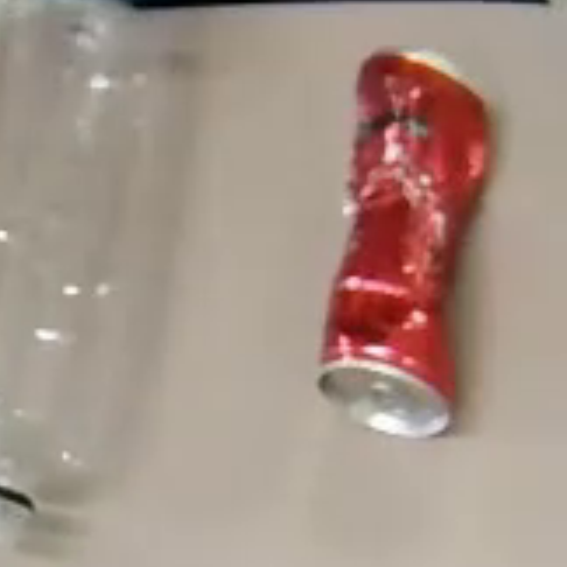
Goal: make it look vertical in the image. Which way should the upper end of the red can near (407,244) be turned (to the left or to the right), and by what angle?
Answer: turn it 9° to the left
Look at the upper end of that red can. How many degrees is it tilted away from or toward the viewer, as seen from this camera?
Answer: 27° away from the viewer
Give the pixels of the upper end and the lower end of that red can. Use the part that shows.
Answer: (430,56) and (371,430)
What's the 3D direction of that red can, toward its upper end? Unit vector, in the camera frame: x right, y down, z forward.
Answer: [0.23, -0.89, 0.40]
